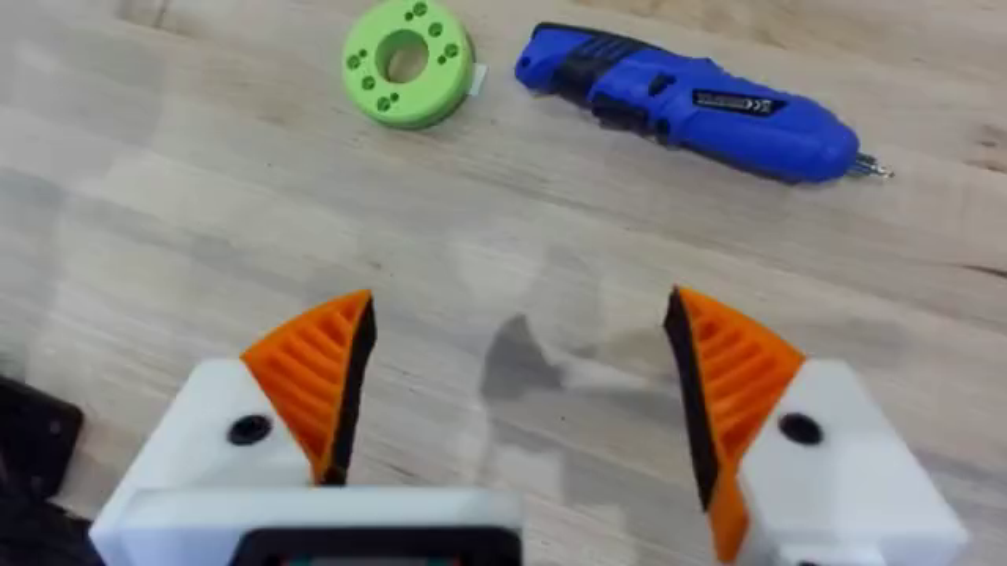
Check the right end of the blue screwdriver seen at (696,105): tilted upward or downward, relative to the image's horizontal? Down
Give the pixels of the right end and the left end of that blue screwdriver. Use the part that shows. (890,178) and (523,41)
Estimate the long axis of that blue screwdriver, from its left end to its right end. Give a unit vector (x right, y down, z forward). (0.88, 0.42, -0.21)
